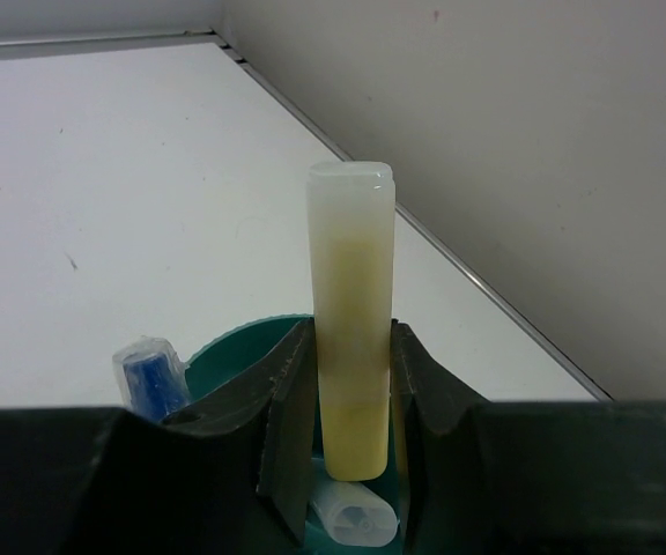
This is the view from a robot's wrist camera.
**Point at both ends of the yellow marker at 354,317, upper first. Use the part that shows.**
355,162 and 353,480

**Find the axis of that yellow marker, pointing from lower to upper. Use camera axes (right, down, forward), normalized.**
[-0.01, -0.93, -0.36]

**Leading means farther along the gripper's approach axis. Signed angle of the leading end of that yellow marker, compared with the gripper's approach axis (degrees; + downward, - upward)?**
-61

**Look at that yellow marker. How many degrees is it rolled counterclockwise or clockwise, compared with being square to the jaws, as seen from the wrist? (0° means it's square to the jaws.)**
2° clockwise

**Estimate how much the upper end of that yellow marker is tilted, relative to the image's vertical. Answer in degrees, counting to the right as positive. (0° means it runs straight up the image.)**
0

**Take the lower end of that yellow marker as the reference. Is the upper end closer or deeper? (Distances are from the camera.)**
Closer

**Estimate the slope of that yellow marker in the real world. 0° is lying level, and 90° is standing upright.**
55°

